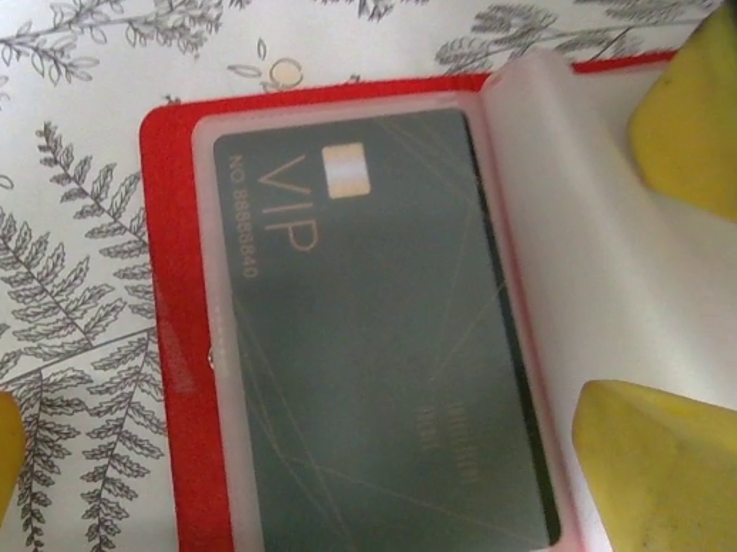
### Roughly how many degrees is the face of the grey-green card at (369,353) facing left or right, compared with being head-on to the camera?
right by 7 degrees

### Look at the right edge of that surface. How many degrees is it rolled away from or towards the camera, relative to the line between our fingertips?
towards the camera by 1 degree

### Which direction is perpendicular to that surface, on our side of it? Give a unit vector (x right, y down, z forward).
[0.12, -0.09, -0.99]

